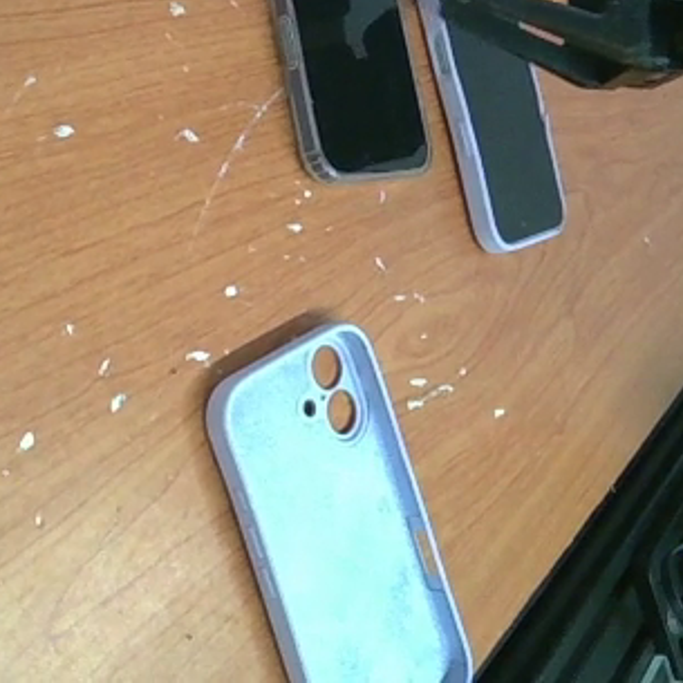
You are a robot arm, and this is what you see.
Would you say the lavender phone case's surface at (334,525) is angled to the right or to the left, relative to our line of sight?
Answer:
Right.
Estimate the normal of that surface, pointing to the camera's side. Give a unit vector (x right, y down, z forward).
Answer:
(0.72, -0.06, -0.69)
